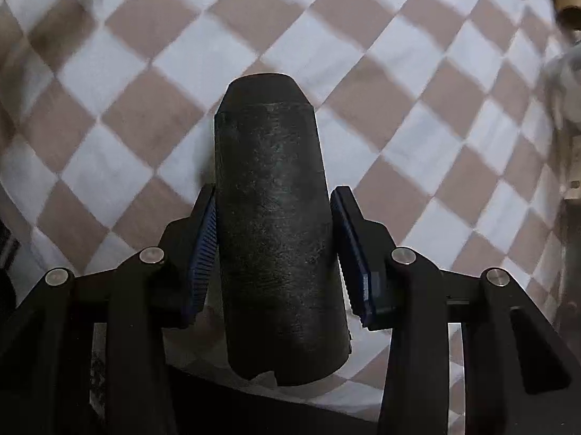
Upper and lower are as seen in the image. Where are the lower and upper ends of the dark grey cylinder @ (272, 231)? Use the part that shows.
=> (289, 385) and (258, 74)
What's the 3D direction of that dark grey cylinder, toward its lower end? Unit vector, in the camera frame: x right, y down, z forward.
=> (0.11, 0.99, -0.04)
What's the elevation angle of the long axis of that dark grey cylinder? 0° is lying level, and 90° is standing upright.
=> 9°
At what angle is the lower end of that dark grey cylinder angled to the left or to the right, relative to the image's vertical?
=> 6° right
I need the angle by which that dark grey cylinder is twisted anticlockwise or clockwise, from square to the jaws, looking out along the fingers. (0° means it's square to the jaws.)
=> 7° anticlockwise
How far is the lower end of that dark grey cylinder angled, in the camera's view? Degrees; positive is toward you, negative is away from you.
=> 0
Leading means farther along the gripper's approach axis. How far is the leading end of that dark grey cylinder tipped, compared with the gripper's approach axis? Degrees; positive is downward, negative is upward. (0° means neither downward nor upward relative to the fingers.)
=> -54
